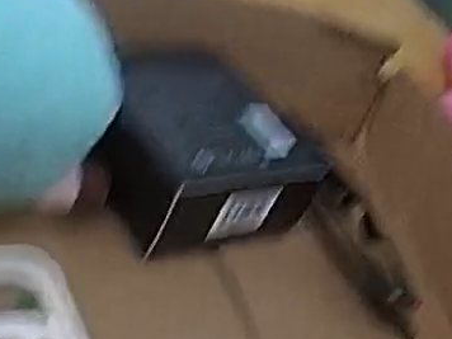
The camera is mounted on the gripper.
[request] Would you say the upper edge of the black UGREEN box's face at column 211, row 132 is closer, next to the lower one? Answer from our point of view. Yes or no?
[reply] no
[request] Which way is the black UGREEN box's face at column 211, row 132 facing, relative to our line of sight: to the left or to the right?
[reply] to the right
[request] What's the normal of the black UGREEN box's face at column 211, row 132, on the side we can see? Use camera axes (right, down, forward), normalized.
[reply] (0.42, -0.73, -0.54)
